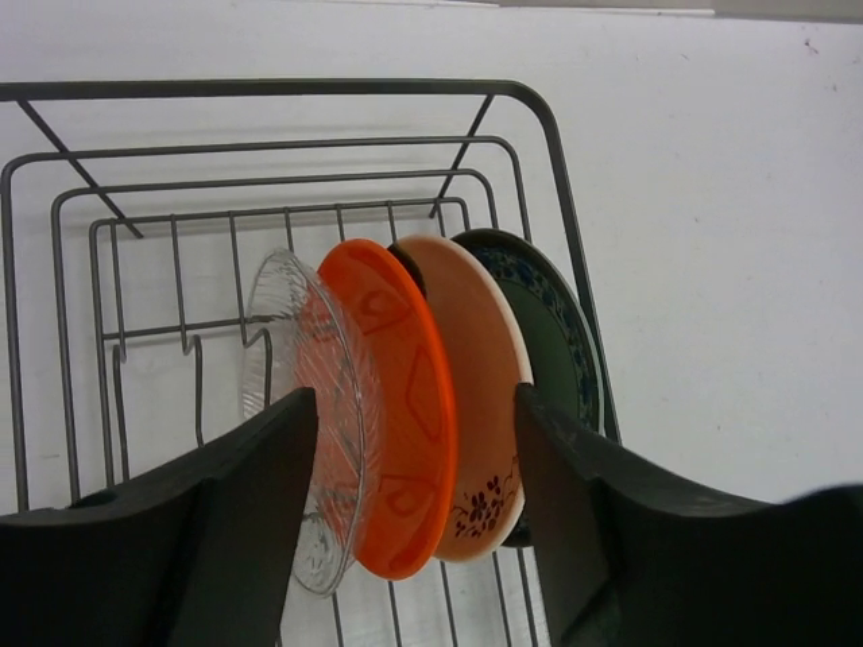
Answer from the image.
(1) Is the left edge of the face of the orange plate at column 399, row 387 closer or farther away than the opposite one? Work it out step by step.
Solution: Normal (right, down, forward): x=-0.82, y=0.07, z=-0.57
Result: Farther away
